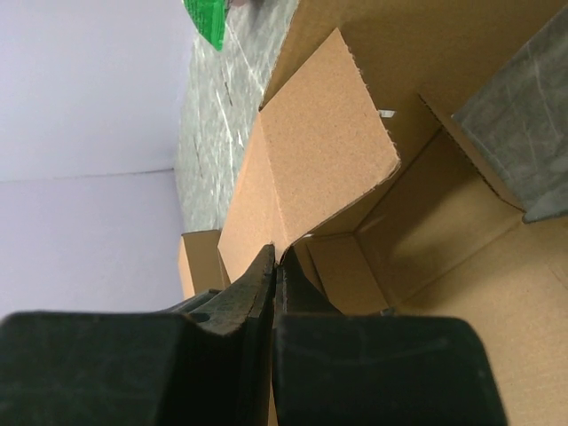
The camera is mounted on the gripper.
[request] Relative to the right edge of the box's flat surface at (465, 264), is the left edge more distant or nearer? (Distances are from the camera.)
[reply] More distant
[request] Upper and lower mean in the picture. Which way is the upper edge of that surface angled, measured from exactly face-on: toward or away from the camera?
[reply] Toward
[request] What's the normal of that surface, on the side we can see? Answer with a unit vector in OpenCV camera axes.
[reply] [-0.89, 0.11, -0.44]
